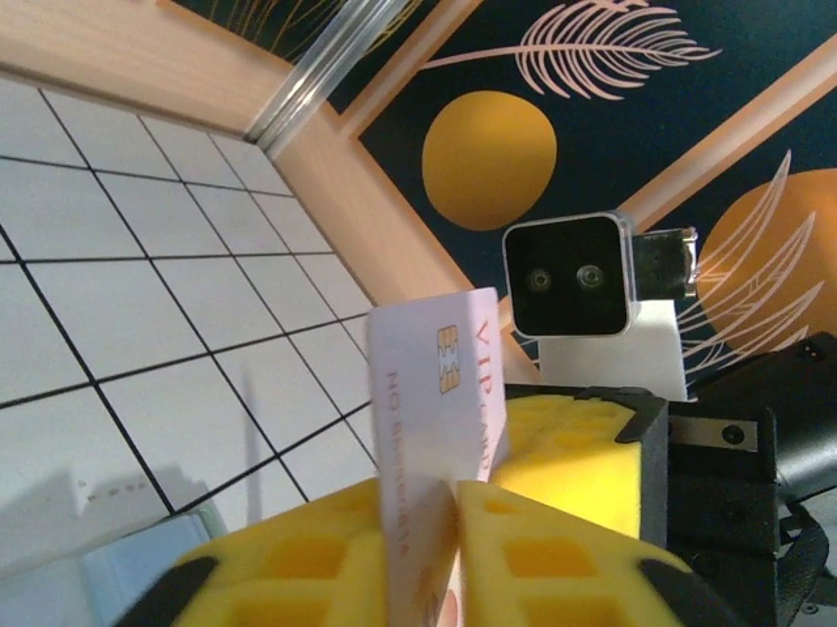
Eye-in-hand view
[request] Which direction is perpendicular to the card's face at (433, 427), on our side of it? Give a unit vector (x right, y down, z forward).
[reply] x=0.89, y=-0.02, z=-0.46
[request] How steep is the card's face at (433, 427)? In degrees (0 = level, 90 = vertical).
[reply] 36 deg
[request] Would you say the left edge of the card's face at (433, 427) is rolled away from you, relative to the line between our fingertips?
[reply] no
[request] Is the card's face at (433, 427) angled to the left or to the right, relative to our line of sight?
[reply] right
